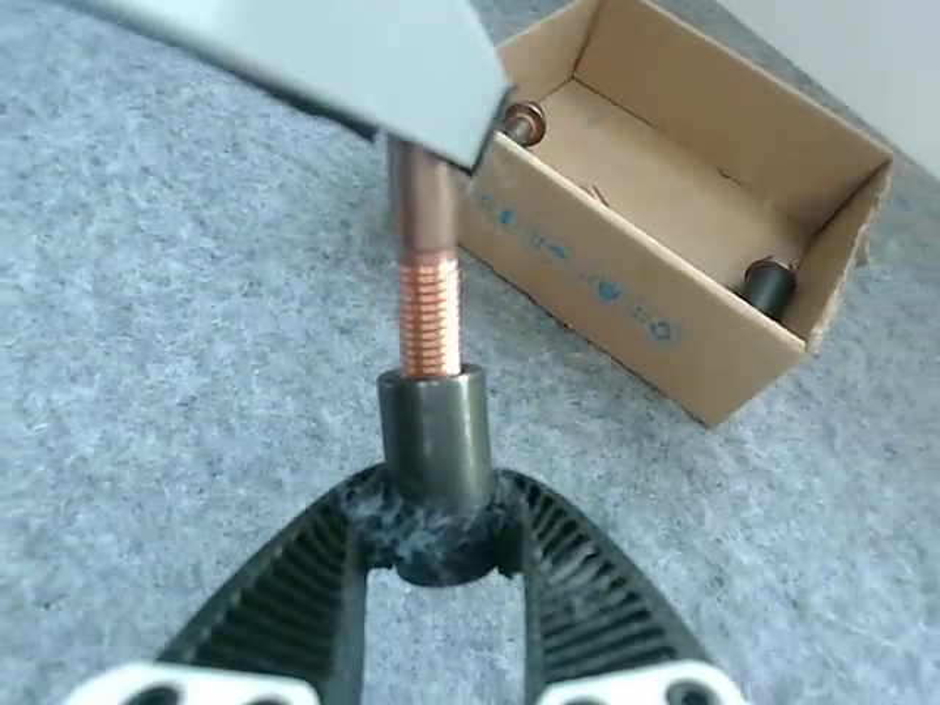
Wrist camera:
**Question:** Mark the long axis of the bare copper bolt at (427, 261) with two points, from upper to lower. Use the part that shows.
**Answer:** (423, 139) and (431, 377)

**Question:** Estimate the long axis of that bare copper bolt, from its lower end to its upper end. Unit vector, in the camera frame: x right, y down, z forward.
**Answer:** x=-0.02, y=-0.98, z=-0.19

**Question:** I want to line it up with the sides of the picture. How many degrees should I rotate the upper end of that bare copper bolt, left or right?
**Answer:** turn it 2 deg right

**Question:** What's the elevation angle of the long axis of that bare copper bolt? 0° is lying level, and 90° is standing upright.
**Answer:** 44 deg

